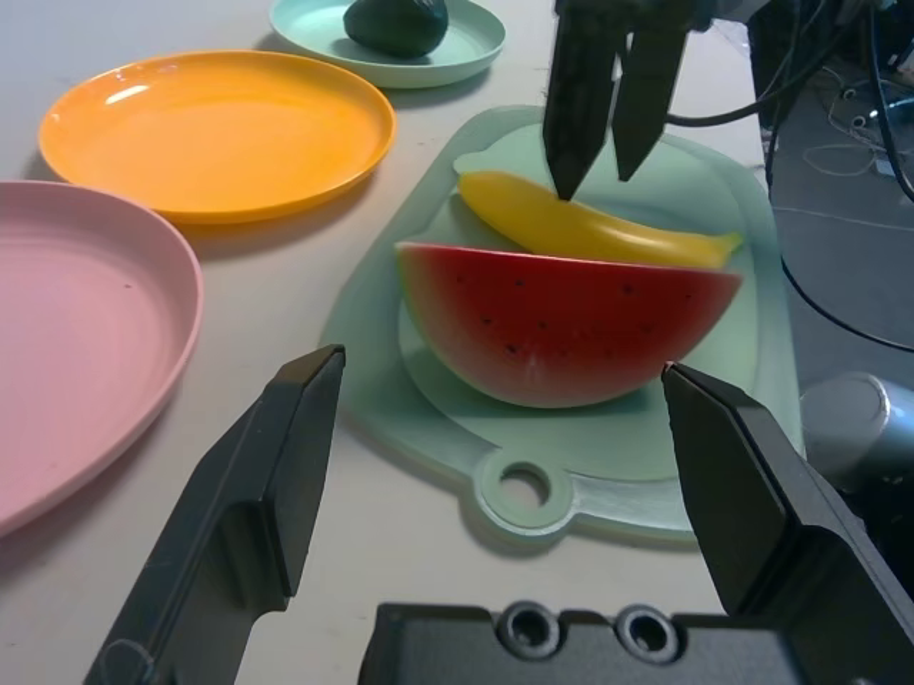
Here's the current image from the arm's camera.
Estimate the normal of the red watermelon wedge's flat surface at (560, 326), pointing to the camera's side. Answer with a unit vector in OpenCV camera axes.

(0.10, 0.43, -0.90)

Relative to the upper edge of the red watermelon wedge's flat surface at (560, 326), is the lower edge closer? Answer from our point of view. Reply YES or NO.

NO

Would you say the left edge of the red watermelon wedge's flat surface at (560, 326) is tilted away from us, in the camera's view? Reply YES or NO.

NO

